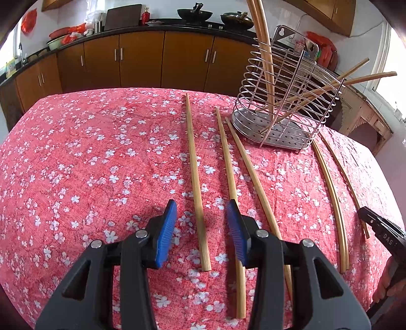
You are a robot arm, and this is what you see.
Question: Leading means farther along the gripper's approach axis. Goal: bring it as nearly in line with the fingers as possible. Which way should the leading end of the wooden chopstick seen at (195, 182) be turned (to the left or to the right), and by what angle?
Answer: Turn it 8° to the right.

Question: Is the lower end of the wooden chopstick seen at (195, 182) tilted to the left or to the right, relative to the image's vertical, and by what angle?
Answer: 6° to the right.

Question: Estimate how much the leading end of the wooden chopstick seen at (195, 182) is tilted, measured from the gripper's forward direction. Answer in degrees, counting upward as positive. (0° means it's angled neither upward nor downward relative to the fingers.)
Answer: 36

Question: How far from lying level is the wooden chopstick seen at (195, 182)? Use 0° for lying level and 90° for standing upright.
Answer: 1°.

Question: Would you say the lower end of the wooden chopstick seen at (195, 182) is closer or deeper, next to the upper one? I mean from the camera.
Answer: Closer.

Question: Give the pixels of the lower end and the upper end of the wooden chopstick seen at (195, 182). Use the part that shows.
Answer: (206, 271) and (186, 93)

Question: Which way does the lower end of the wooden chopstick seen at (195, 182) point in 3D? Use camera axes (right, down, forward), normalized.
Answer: x=0.12, y=0.78, z=-0.62

